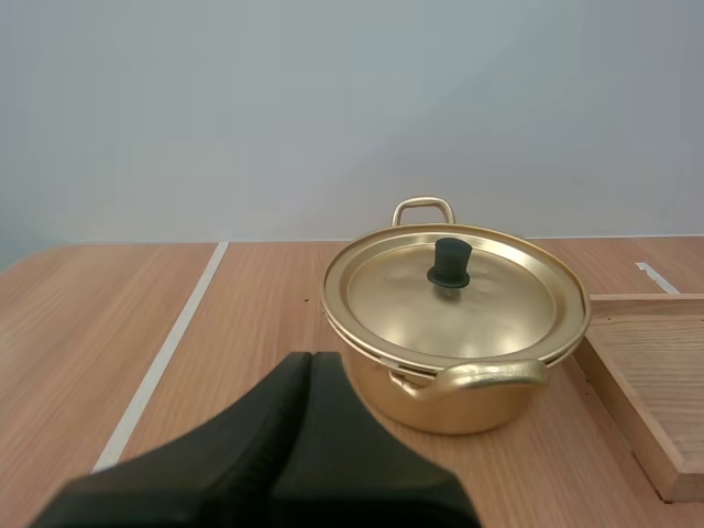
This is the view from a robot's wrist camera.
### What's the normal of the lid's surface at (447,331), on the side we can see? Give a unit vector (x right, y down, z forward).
[-0.04, -0.86, -0.51]

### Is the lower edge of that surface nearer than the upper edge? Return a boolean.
True

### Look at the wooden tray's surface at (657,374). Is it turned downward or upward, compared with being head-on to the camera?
Up.

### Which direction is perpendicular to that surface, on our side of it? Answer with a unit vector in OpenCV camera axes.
[-0.03, -0.86, -0.51]

